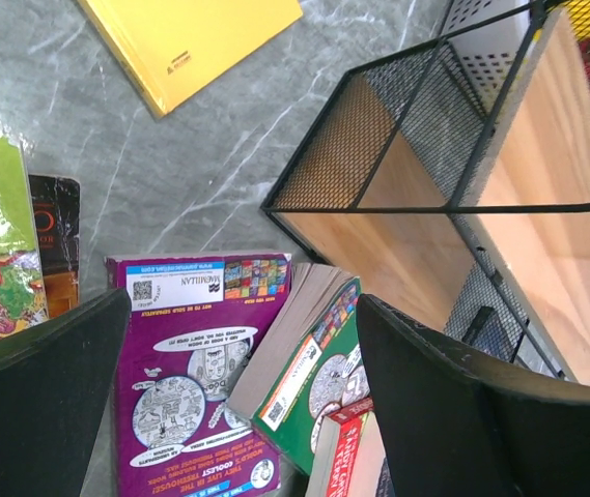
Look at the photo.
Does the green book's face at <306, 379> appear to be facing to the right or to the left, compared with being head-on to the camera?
To the right
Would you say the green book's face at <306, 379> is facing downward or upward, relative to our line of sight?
Downward
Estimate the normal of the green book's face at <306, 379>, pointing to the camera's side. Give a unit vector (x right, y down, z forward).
x=0.77, y=0.20, z=-0.60
